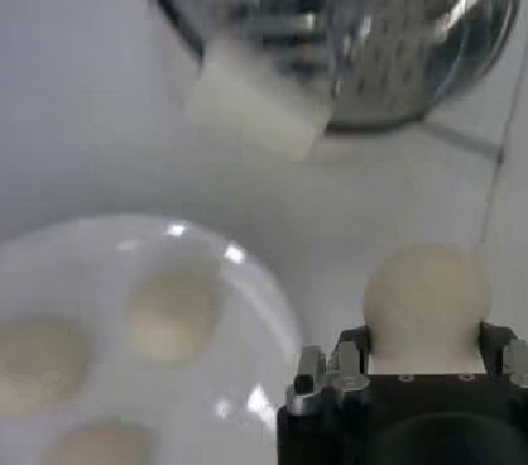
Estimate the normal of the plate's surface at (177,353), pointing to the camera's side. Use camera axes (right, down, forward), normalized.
x=0.15, y=-0.01, z=-0.99
